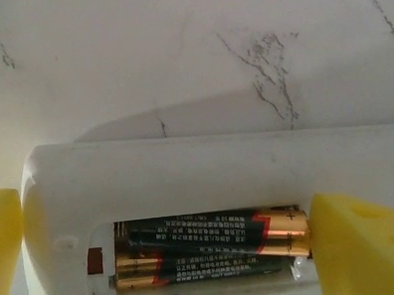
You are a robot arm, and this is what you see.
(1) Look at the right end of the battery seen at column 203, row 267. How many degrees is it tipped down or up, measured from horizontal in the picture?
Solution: 2 deg up.
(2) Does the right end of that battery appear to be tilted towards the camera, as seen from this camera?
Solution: No.
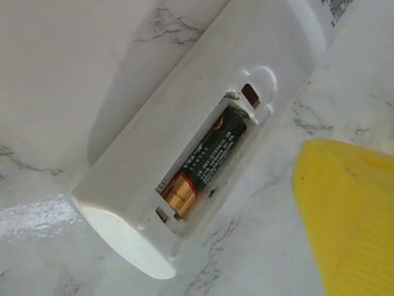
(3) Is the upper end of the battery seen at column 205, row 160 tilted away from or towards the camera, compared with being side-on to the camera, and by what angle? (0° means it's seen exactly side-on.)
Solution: 20 deg away.
